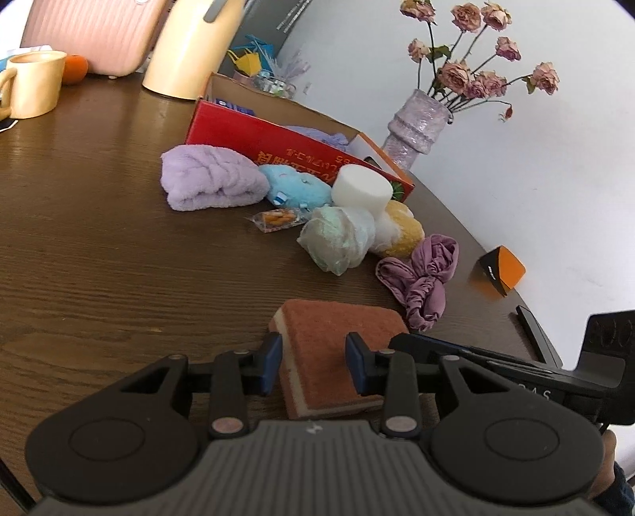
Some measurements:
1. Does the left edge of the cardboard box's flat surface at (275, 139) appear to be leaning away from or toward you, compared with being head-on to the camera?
Toward.
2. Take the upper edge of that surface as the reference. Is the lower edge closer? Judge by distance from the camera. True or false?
False.
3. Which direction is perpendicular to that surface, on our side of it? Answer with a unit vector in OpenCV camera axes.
(0.26, 0.71, -0.66)
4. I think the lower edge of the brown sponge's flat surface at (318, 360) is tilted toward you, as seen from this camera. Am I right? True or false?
True.
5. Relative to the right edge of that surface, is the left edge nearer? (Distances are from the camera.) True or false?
True.
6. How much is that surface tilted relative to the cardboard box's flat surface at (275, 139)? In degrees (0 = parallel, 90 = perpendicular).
89 degrees.
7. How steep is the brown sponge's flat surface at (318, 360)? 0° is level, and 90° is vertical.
10 degrees.
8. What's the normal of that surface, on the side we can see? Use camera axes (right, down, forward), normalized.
(0.33, -0.69, -0.64)
